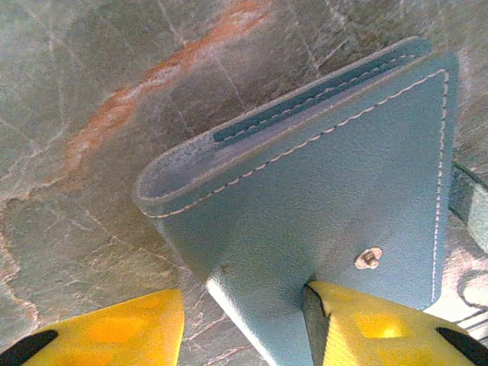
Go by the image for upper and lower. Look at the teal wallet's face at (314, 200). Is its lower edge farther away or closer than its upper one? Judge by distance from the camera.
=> Farther away
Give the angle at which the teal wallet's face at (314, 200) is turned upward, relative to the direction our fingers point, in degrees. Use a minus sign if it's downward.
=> -8
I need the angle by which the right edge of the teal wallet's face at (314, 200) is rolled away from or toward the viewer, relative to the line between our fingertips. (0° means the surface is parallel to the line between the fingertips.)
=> 17 deg away
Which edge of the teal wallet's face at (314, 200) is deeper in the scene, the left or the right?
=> Right
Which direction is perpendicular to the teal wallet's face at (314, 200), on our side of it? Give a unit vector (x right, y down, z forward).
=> [0.28, 0.53, -0.80]
